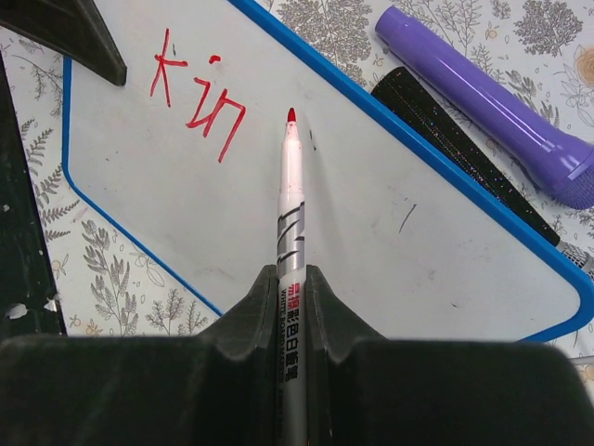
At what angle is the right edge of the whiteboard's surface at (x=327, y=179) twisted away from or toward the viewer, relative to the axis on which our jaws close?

27 degrees toward.

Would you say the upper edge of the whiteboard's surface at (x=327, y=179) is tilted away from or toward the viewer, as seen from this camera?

Toward.

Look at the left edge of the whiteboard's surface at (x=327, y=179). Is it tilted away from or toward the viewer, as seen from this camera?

Away.

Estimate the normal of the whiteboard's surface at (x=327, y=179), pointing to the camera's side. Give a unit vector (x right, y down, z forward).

(-0.46, 0.51, -0.73)

